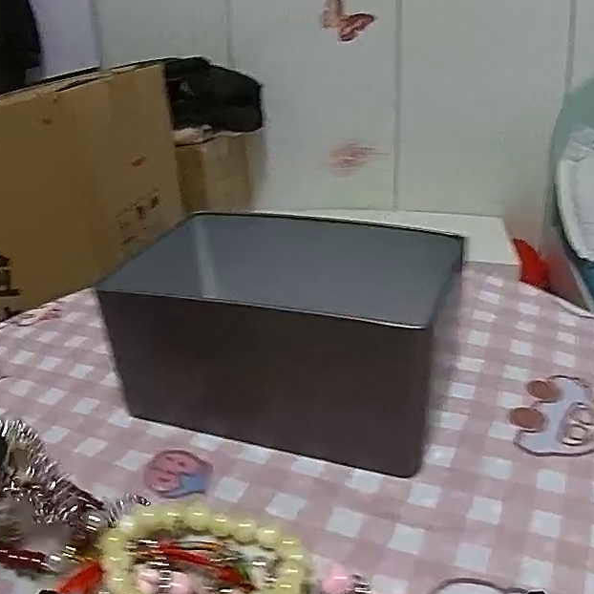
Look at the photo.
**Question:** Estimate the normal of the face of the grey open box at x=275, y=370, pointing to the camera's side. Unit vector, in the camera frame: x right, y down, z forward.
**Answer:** x=-0.36, y=0.45, z=-0.82

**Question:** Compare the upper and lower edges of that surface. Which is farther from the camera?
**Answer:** Lower

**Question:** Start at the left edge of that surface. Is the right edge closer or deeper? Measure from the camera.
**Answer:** Closer

